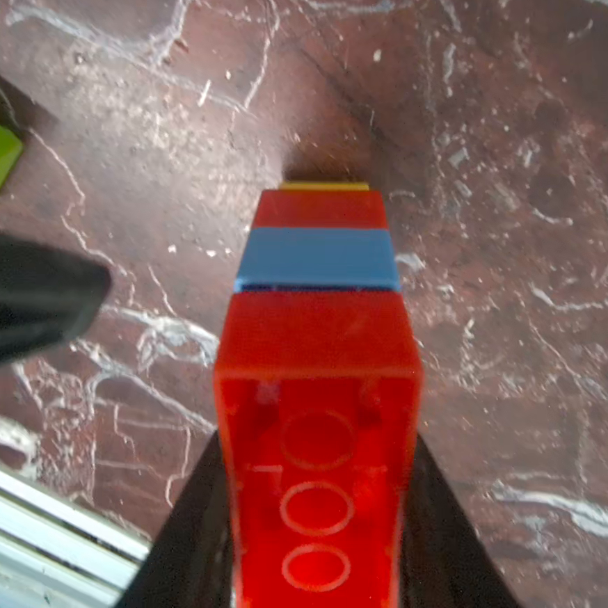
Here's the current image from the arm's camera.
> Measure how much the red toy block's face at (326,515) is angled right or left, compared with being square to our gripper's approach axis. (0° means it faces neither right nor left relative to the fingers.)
1 degree right.
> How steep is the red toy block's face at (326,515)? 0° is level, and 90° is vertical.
6 degrees.
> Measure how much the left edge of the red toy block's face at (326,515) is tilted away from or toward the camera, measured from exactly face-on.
3 degrees toward.
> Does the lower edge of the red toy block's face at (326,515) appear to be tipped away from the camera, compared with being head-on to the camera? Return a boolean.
True
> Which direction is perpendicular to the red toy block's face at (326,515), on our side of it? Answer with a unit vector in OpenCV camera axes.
x=0.00, y=0.55, z=-0.84
